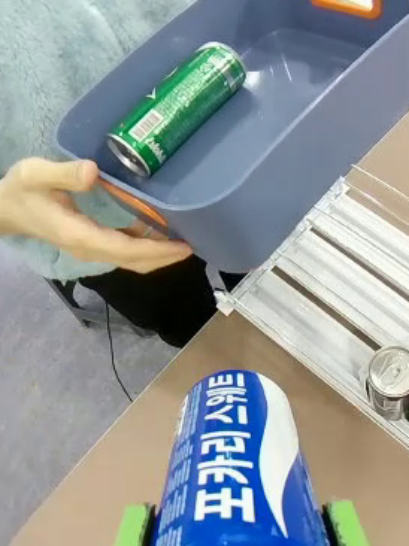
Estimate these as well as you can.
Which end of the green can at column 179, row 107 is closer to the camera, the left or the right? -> the left end
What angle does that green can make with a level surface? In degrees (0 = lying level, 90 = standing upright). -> 0 deg
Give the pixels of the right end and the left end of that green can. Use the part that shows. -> column 236, row 53 and column 123, row 164
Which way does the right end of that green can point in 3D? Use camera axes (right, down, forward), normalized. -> (0.63, -0.75, 0.19)
